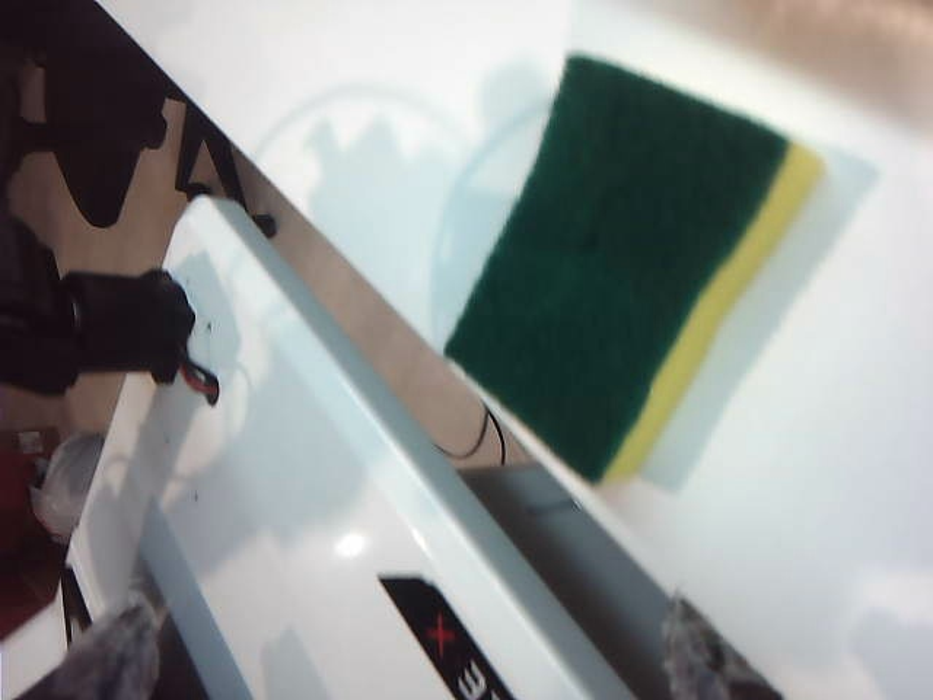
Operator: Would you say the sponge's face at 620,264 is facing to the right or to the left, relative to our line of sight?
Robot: to the left
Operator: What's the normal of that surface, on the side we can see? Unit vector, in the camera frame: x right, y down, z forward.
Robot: x=-0.67, y=0.02, z=-0.74
